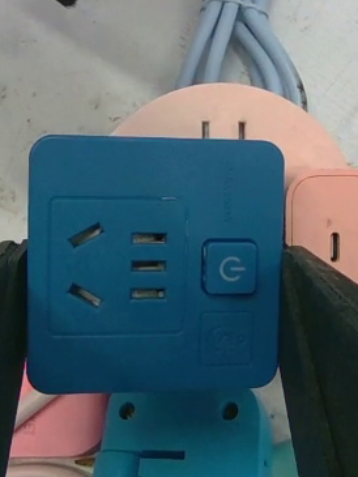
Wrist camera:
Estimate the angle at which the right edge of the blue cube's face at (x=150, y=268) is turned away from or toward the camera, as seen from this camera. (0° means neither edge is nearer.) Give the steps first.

Normal (right, down, forward): (0.13, -0.03, -0.99)
Result: 5° away

